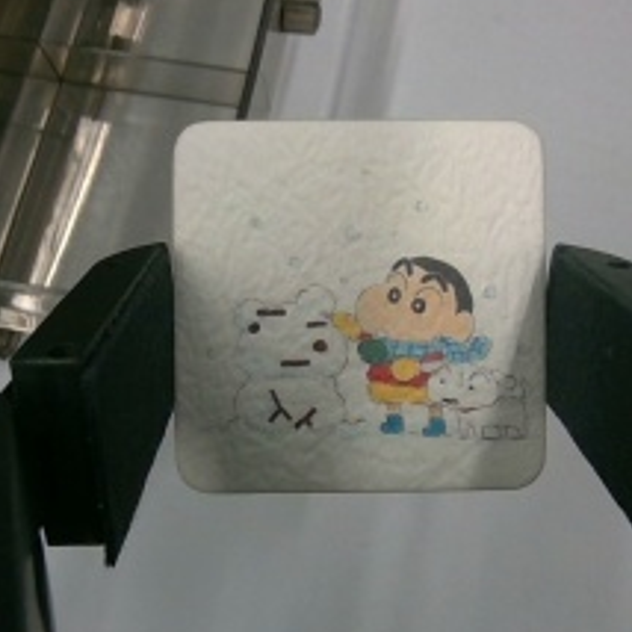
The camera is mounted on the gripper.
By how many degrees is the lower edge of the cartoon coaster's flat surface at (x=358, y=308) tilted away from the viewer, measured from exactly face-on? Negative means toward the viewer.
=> -2
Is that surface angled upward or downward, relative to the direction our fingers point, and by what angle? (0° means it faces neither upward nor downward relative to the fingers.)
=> Up by 18 degrees.
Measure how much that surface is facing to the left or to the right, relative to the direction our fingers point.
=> Left by 1 degree.
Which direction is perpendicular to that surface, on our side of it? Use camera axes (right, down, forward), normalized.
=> [-0.02, -0.02, -1.00]
